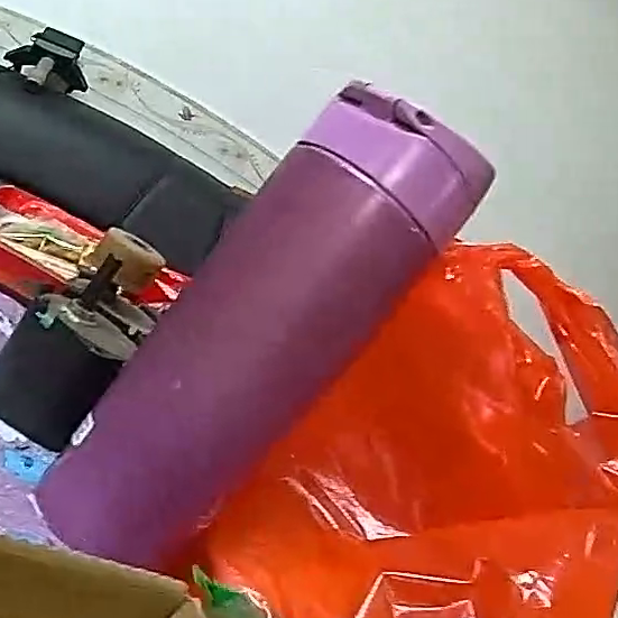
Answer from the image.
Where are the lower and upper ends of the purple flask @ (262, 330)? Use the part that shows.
(79, 554) and (433, 114)

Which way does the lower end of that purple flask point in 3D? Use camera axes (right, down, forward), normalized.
[-0.64, 0.77, -0.08]

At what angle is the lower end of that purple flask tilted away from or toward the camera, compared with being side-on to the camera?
0°

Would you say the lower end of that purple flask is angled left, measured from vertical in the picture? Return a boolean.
true

